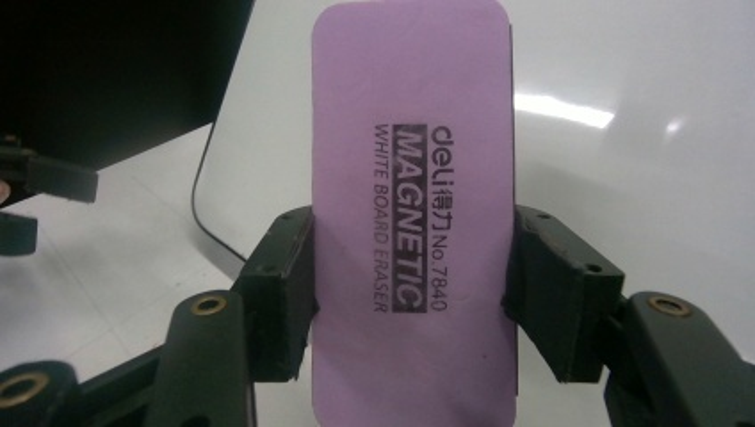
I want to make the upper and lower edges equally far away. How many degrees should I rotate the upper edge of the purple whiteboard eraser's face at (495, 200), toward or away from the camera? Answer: Turn it away from the camera by 1 deg
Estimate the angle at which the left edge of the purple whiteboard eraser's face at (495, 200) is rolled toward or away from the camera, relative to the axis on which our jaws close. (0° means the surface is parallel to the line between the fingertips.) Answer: Away from the camera by 6 deg
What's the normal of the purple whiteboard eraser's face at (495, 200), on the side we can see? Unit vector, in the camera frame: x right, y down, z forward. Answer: x=-0.09, y=0.06, z=-0.99
